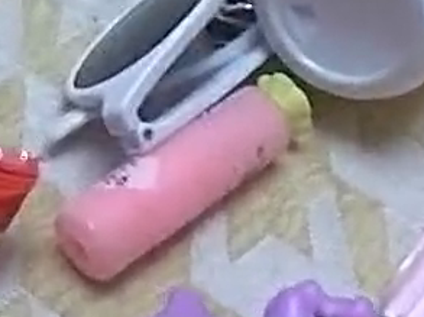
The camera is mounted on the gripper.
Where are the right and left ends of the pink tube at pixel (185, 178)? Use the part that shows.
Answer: (303, 95) and (68, 261)
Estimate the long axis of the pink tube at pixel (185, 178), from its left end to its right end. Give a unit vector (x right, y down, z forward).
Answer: x=0.70, y=-0.49, z=0.52
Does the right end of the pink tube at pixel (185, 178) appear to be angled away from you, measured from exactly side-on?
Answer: yes
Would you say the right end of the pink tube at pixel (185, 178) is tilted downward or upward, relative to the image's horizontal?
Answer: up
